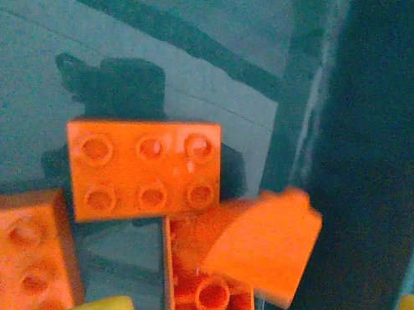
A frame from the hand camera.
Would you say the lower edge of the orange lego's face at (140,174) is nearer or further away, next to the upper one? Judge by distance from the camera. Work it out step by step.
Normal (right, down, forward): (0.22, 0.15, -0.96)
Result: Further away
